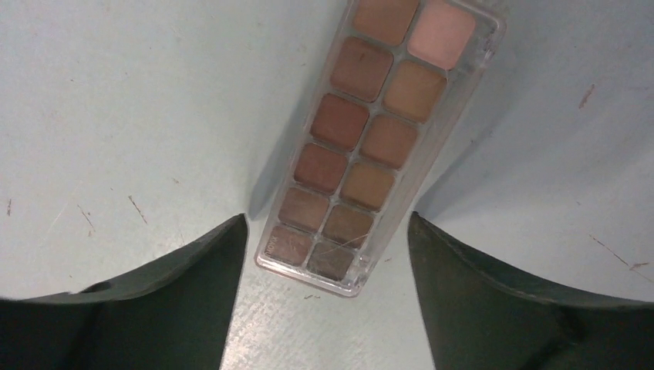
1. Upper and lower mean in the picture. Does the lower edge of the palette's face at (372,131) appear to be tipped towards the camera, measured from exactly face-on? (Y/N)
N
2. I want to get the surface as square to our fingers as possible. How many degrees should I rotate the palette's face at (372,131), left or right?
turn it 4° right
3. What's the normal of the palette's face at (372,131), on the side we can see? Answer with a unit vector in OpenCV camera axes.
x=-0.06, y=0.39, z=-0.92
